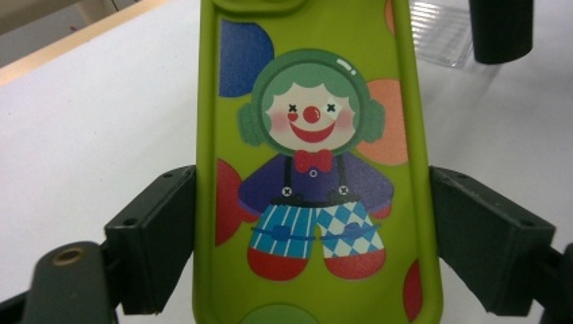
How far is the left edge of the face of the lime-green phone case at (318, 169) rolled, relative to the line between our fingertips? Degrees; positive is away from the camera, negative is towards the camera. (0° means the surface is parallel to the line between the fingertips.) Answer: 1
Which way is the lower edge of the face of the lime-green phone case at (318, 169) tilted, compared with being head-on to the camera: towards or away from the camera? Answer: Towards.
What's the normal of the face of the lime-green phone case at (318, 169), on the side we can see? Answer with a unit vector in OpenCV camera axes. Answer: (-0.01, -0.17, -0.98)
